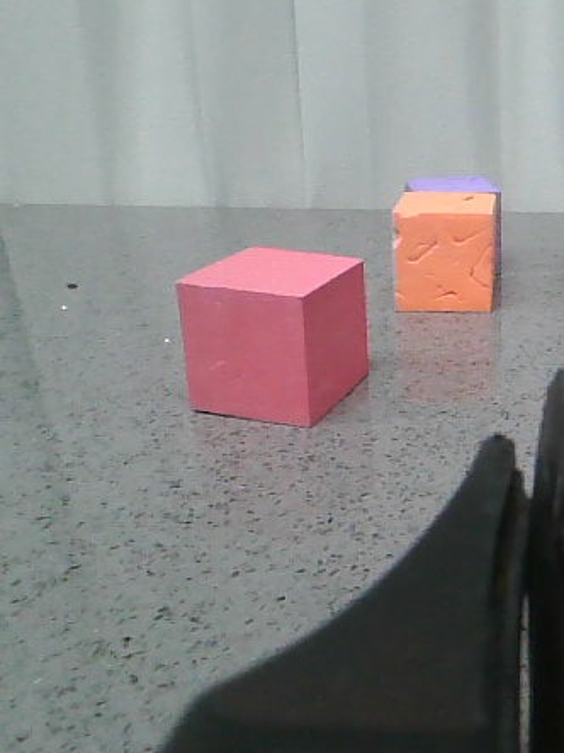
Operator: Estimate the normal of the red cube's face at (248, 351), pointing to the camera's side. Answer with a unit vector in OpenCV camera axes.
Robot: x=-0.50, y=0.39, z=-0.77
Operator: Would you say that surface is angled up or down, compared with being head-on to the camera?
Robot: Down.
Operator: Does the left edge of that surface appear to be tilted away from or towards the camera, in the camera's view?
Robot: Away.
